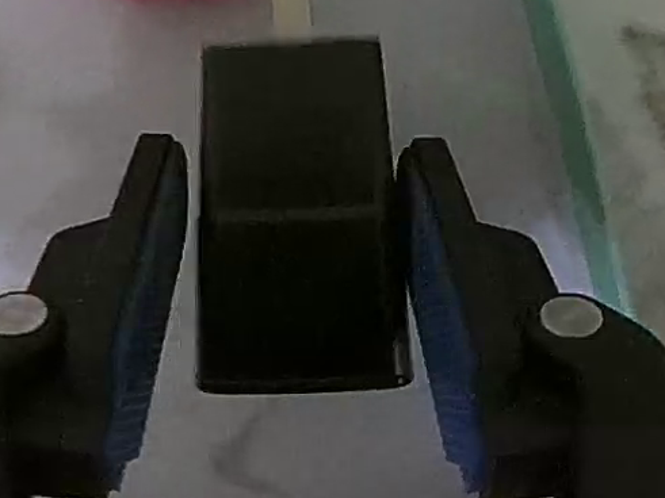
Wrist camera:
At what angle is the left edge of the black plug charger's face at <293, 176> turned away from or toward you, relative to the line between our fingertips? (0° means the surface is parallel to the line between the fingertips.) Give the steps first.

Normal (right, down, forward): [0.01, -0.20, -0.98]
Line between the fingertips: [1.00, -0.01, 0.06]
Result: 3 degrees away from me.

